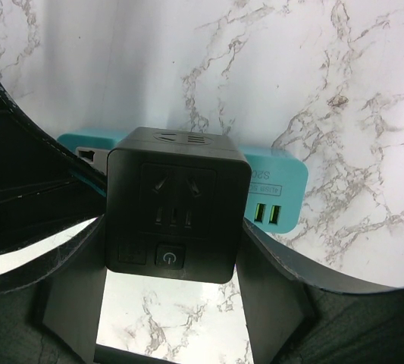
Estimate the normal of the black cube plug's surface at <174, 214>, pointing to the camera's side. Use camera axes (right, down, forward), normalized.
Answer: x=0.03, y=0.24, z=-0.97
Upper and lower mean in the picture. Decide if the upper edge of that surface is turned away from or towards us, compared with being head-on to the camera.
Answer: towards
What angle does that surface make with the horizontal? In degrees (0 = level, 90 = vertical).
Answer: 5 deg
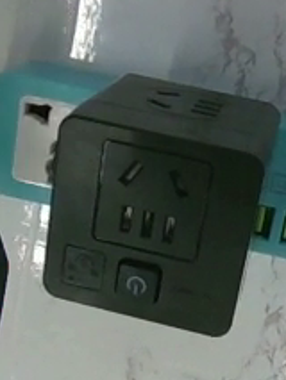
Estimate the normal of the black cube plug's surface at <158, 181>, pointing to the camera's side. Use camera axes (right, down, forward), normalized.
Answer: x=-0.24, y=0.33, z=-0.91
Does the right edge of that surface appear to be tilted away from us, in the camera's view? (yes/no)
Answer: no
